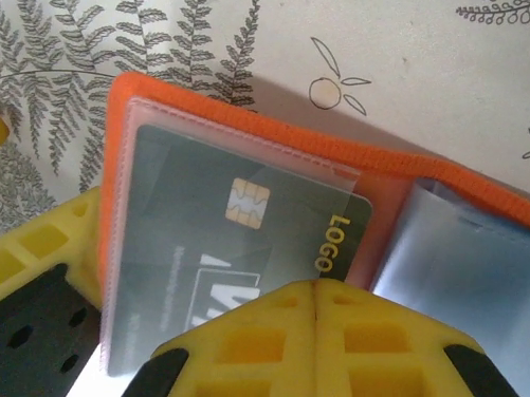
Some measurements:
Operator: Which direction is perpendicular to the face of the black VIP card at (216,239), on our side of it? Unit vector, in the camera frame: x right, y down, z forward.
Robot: [-0.28, 0.40, -0.87]
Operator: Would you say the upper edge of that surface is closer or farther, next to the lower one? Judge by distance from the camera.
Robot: closer
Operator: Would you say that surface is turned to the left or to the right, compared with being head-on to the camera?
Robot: left
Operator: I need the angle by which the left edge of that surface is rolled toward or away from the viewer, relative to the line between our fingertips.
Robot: away by 11 deg
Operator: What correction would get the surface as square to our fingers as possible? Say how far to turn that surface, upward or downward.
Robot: turn it down by 8 deg
